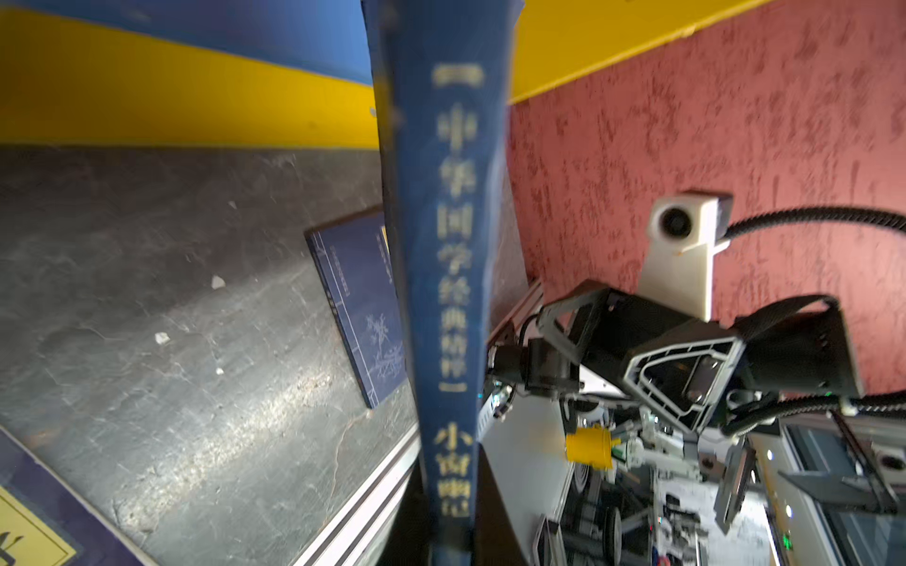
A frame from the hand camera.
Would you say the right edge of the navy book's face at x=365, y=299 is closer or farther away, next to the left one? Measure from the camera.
Farther away
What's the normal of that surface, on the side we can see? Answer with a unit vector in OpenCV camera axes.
x=0.79, y=-0.02, z=-0.61
